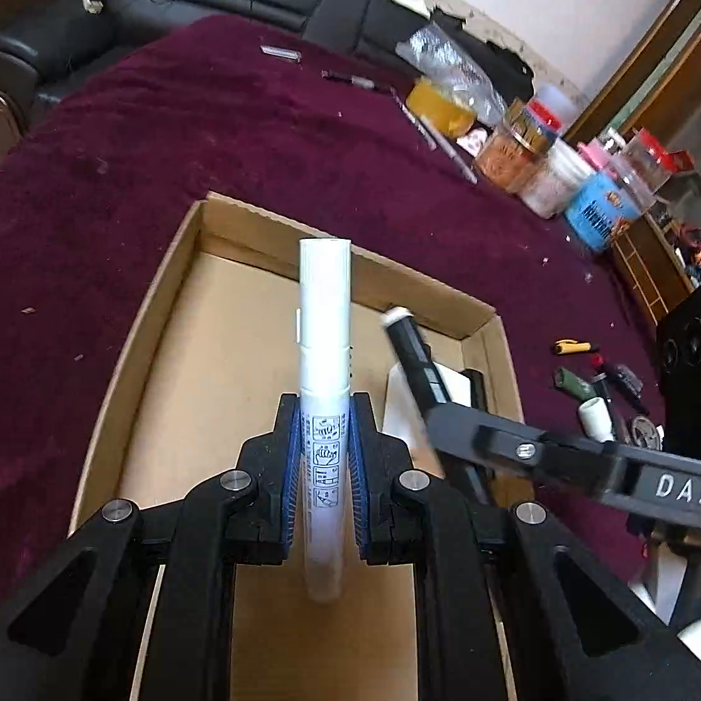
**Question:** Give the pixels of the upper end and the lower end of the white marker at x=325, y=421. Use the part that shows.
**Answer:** x=327, y=237 and x=322, y=602

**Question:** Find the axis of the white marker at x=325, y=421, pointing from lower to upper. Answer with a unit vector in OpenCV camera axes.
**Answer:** x=0.02, y=-0.96, z=-0.28

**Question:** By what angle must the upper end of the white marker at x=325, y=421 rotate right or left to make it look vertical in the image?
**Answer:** turn it left by 1°

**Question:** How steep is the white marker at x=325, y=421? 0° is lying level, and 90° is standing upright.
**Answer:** 41°

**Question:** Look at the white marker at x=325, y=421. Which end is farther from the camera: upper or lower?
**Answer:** lower

